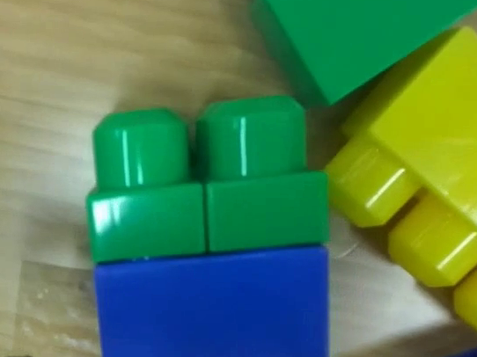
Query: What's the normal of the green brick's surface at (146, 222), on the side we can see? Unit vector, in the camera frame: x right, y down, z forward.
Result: [0.11, 0.12, -0.99]
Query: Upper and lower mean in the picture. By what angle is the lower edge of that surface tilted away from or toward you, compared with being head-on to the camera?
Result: 10° away.
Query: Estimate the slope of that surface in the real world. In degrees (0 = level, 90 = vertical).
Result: 2°.
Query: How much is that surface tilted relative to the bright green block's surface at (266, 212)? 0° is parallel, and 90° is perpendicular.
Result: 1°.
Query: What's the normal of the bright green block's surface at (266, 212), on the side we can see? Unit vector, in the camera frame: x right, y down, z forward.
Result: [0.12, 0.10, -0.99]
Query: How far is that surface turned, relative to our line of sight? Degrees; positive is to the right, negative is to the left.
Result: 9
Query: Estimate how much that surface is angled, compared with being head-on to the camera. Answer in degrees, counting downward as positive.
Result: 9
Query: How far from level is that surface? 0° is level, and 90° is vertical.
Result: 1°.
